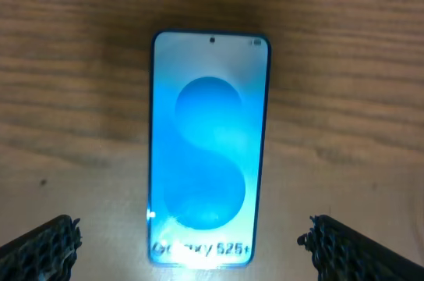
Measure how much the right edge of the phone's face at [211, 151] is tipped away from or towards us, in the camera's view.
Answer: 8 degrees away from us
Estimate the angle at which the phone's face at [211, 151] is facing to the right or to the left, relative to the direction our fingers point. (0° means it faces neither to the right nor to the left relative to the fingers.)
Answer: 3 degrees to the right
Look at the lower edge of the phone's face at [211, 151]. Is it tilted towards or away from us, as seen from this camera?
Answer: Away from us
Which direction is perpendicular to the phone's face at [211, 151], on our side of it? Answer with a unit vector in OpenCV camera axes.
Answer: (0.13, 0.16, -0.98)
